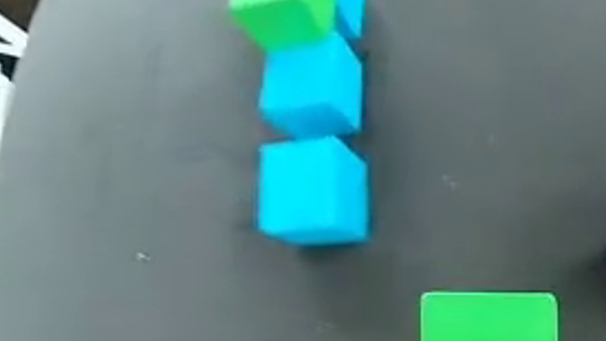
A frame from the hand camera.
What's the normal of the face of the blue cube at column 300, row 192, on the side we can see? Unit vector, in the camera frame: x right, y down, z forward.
[-0.44, -0.30, -0.85]
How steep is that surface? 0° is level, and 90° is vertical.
1°.
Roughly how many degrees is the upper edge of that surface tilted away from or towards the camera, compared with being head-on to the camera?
17° away from the camera.
